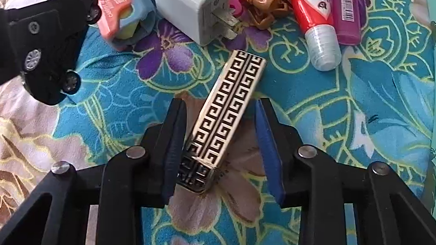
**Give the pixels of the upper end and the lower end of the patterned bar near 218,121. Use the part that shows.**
249,52 and 185,188

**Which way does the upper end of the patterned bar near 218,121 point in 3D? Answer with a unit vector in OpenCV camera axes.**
[0.41, -0.89, 0.21]

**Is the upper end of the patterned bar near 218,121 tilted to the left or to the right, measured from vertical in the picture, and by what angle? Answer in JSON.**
{"direction": "right", "degrees": 25}

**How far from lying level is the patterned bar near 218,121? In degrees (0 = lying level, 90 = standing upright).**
2°

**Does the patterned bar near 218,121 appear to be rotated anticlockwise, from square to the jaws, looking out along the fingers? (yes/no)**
no

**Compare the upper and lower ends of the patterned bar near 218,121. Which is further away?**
the upper end

